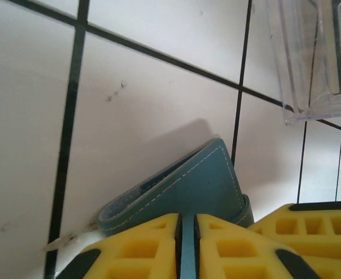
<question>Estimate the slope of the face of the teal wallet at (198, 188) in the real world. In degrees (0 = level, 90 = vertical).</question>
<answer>2 degrees</answer>
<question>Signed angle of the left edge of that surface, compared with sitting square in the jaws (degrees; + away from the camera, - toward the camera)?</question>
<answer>-38</answer>
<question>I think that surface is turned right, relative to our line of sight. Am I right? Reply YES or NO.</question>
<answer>YES</answer>
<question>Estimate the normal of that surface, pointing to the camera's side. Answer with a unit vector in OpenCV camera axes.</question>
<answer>[0.56, 0.02, -0.83]</answer>
